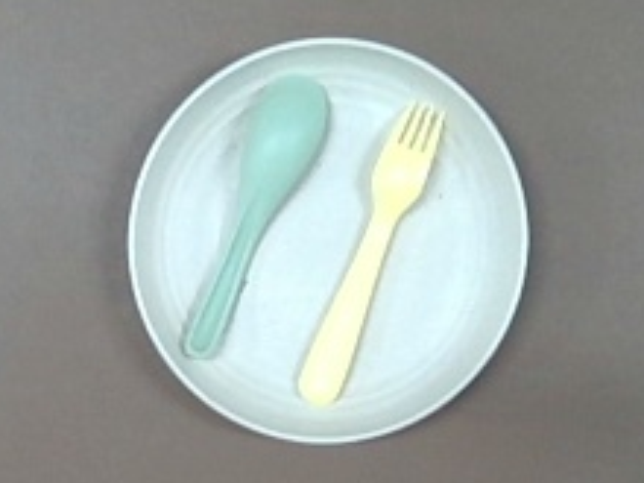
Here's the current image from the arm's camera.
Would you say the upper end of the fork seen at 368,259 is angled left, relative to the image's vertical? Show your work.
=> Ends: upper 428,105; lower 312,404
Result: No
